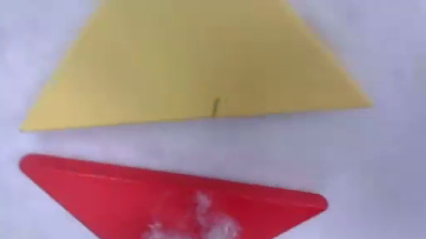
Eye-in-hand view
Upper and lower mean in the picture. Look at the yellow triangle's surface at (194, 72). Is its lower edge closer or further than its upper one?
further

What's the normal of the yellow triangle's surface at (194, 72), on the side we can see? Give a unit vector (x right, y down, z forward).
[0.03, 0.41, -0.91]

